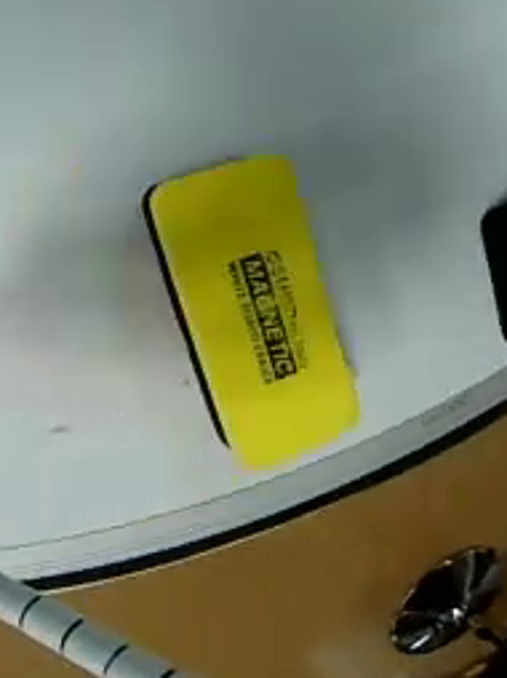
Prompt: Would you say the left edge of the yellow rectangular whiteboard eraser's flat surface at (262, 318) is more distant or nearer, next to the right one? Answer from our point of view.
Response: Nearer.

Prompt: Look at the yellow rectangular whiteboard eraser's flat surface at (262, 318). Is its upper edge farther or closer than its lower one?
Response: Closer.

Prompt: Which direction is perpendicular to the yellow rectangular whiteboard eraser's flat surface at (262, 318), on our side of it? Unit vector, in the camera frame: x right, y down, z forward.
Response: x=0.24, y=0.21, z=-0.95

